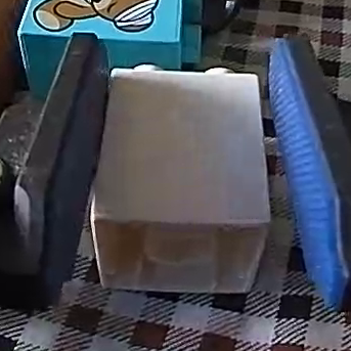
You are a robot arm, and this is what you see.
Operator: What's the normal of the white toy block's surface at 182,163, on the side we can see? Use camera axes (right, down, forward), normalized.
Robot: x=0.01, y=-0.54, z=-0.84
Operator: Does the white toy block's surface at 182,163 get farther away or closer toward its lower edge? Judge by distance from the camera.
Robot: closer
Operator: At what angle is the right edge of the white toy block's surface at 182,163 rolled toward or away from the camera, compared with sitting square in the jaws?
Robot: away from the camera by 1°
